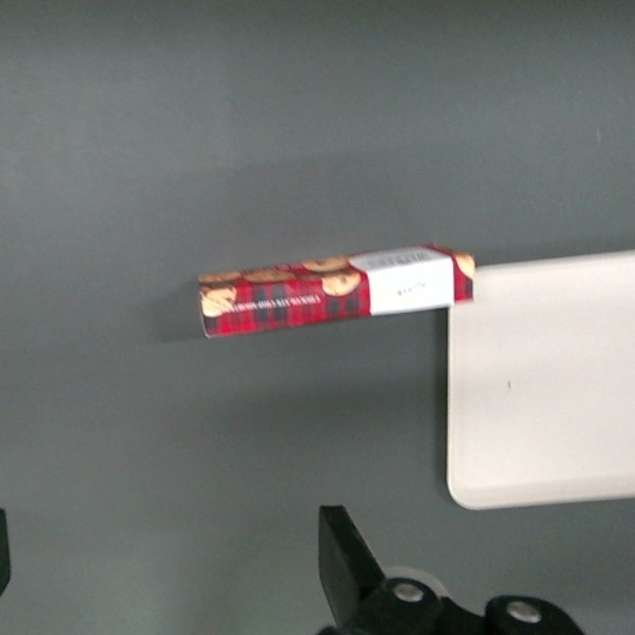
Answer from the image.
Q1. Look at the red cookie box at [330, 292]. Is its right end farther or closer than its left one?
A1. farther

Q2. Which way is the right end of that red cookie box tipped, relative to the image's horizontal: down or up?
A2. up

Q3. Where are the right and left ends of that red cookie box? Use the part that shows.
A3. [475, 268] and [201, 313]

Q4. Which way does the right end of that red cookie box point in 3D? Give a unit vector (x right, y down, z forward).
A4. [0.97, -0.16, 0.20]

